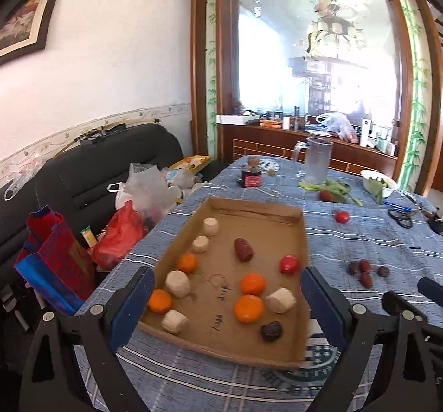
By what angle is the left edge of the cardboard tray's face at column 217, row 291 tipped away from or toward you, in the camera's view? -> Away by 3°.
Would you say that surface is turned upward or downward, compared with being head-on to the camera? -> Up.
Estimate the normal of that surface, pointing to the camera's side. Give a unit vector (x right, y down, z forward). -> x=-0.02, y=-0.86, z=-0.52
